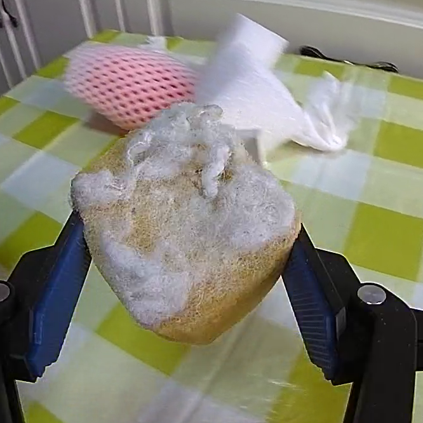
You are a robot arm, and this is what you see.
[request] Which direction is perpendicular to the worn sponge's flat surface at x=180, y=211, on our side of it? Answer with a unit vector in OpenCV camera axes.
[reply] x=0.00, y=-0.36, z=-0.93
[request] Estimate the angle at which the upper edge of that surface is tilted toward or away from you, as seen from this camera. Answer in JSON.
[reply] {"direction": "away", "degrees": 21}
